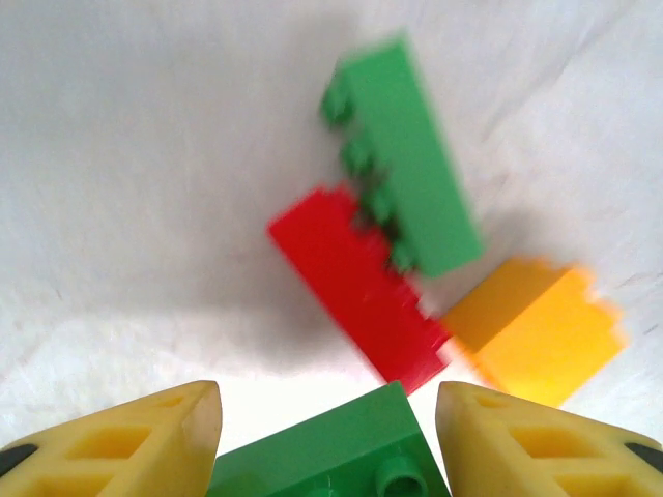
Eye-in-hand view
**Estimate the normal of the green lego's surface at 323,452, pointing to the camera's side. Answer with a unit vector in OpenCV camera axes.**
[-0.38, -0.91, -0.19]

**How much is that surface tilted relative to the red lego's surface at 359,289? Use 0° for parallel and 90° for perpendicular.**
88 deg

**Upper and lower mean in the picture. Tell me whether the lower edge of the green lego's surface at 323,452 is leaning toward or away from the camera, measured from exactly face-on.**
Toward

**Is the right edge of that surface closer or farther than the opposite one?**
Closer

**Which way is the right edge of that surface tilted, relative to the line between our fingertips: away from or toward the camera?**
Toward

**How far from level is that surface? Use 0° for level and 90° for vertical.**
88 deg

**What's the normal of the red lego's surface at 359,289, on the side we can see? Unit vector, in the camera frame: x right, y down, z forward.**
[0.11, 0.12, -0.99]

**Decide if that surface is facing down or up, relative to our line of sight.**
Down

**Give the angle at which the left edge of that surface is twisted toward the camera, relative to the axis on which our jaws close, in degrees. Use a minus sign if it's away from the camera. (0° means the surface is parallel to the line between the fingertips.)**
6

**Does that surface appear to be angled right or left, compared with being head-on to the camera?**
Right

